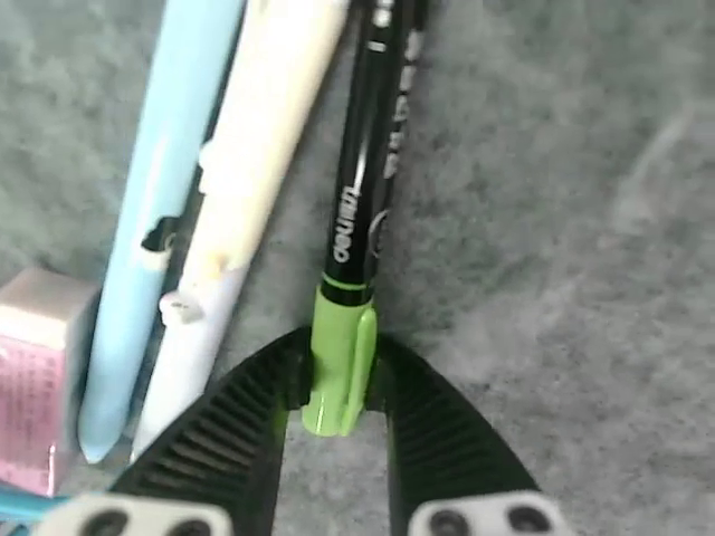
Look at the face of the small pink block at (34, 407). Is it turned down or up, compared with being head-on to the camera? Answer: Down.
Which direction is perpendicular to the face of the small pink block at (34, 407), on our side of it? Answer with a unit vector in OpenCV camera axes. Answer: (-0.04, 0.48, -0.88)
